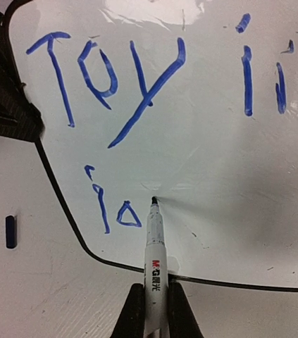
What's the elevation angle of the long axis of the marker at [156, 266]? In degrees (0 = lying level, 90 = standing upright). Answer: 26 degrees.
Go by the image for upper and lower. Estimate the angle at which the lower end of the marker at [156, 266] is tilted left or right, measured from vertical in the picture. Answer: 0 degrees.
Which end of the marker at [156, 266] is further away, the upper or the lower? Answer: Upper.
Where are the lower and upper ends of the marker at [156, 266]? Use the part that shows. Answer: [156, 336] and [155, 196]
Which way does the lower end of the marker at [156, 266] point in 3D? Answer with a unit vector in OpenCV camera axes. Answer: x=-0.02, y=0.51, z=-0.86
